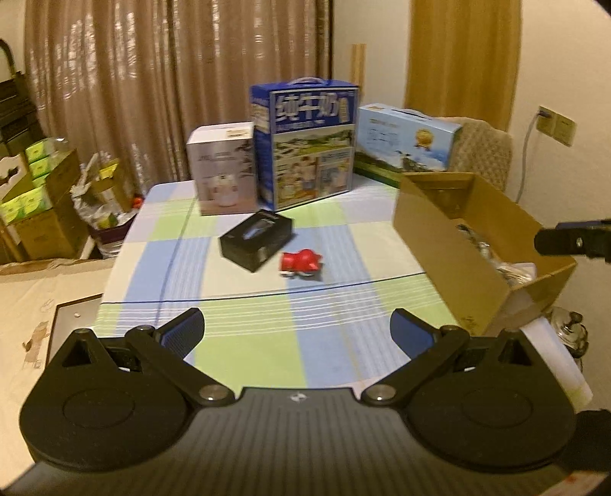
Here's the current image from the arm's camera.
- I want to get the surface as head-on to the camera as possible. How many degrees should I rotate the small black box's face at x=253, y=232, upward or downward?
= Turn it 53° down
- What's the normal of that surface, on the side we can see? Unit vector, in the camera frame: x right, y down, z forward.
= (0.04, -0.76, -0.64)
